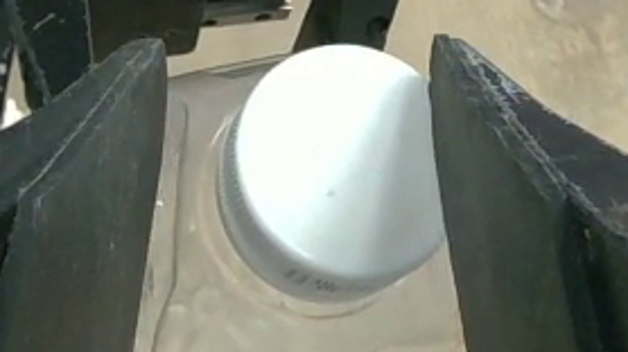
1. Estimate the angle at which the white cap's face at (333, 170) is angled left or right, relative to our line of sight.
11° right
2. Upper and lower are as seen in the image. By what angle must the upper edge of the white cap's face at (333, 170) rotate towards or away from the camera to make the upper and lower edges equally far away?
Turn it 13° towards the camera
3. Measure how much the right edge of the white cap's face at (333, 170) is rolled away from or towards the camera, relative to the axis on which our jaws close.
10° away from the camera
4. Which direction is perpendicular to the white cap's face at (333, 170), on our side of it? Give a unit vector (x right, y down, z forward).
(0.17, -0.22, -0.96)
